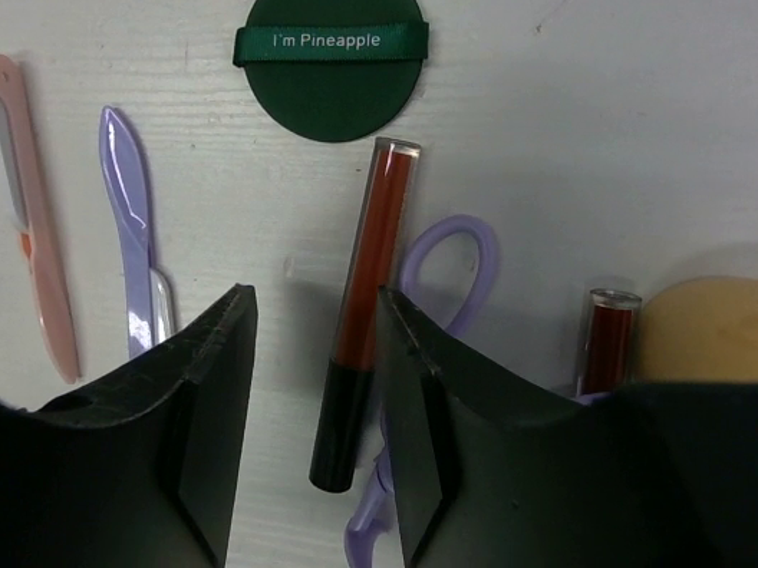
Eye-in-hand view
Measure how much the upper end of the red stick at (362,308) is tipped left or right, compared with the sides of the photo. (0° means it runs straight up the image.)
11 degrees right

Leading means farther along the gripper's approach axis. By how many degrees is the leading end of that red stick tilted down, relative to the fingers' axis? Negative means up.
-47

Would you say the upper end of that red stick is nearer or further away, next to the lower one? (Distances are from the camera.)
nearer

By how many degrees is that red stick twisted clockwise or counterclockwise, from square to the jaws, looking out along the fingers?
15 degrees clockwise

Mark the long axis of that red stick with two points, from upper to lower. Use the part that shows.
(395,139) and (326,490)

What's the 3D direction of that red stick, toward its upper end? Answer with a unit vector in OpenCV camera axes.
(0.19, -0.96, -0.18)

